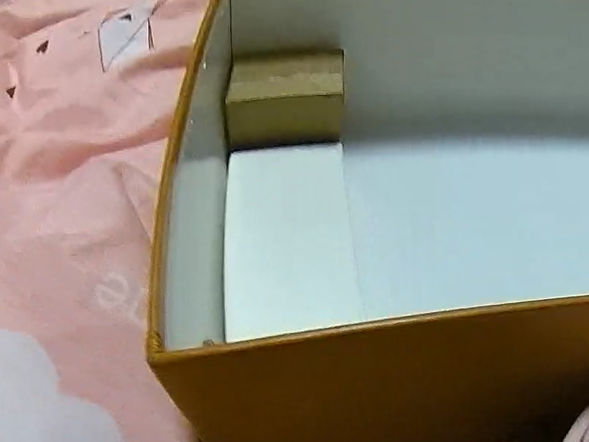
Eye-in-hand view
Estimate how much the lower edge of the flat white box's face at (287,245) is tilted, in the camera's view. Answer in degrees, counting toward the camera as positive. 38
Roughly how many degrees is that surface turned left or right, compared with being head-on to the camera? Left by 3 degrees
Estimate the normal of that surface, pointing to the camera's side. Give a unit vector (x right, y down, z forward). (-0.03, -0.64, -0.77)
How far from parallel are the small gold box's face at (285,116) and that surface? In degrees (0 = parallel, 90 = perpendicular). 82 degrees
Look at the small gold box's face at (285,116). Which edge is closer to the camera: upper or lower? Upper
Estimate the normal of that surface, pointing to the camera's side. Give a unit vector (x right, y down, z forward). (0.05, 0.66, -0.75)
